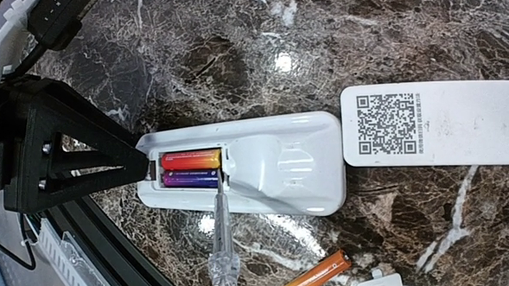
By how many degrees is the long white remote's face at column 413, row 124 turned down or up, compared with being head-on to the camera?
6° up
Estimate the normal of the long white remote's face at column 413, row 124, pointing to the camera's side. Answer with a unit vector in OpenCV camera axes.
[-0.43, -0.05, -0.90]
